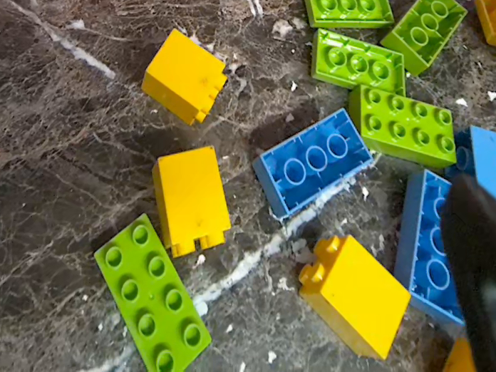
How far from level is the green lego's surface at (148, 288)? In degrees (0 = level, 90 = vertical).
1°
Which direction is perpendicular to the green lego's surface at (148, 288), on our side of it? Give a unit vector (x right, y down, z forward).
(0.26, -0.17, -0.95)
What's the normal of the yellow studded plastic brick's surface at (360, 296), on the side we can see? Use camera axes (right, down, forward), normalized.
(0.27, -0.16, -0.95)
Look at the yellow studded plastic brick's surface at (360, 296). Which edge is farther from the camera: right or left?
right
